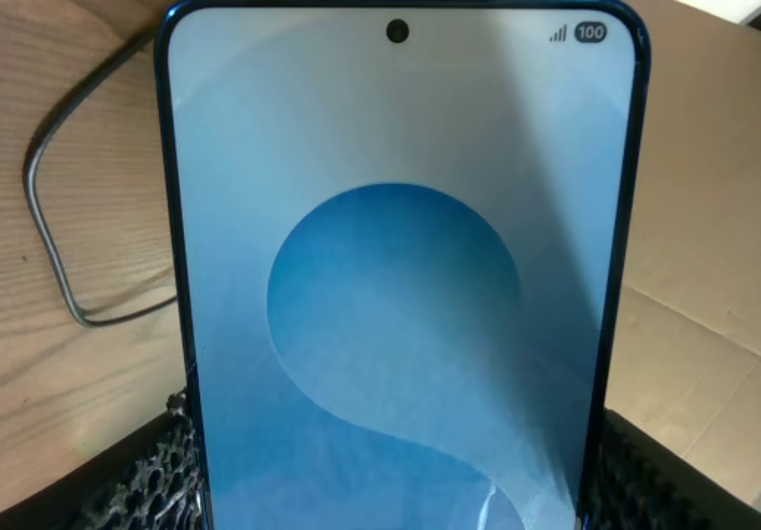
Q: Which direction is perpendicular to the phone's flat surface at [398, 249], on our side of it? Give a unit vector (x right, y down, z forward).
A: x=-0.07, y=0.24, z=-0.97
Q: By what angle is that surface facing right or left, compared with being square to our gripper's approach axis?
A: left by 2 deg
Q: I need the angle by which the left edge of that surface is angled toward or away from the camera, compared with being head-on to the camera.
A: away from the camera by 2 deg
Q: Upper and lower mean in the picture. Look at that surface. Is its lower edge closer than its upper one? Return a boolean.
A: false
